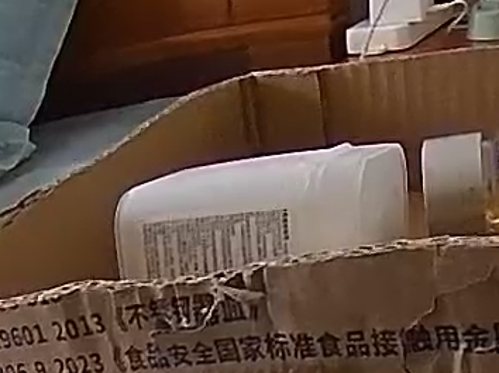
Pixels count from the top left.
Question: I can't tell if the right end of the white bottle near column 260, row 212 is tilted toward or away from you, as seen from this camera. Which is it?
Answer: Toward me.

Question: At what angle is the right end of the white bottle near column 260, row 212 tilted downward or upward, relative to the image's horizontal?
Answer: 11 deg upward.

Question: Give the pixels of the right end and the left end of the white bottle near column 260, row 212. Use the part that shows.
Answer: column 408, row 186 and column 114, row 245

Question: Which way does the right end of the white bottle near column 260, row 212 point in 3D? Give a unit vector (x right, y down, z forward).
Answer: x=0.94, y=-0.16, z=-0.31

